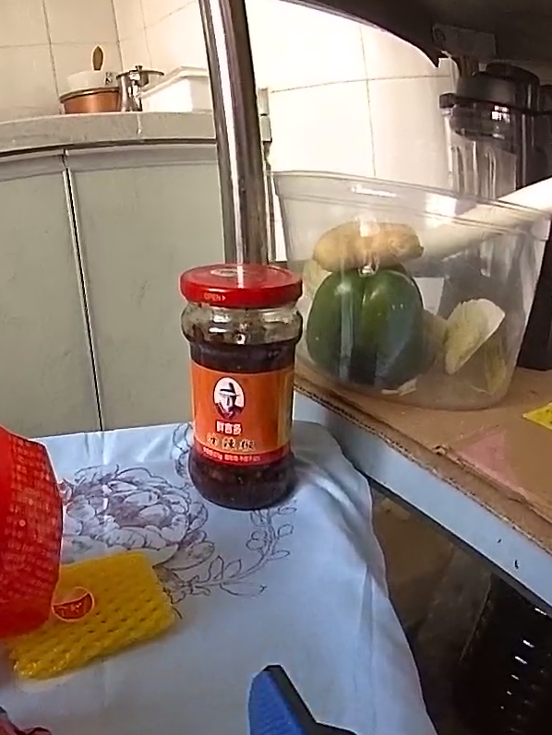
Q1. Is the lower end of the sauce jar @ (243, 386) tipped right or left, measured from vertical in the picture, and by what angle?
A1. 3 deg right.

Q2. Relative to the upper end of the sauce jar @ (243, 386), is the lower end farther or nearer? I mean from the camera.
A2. Farther.

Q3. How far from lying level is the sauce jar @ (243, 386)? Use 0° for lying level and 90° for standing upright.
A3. 87 deg.

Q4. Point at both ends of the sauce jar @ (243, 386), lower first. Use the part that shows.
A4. (247, 509) and (235, 263)

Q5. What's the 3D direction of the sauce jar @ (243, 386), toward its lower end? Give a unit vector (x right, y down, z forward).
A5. (0.01, 0.94, 0.35)

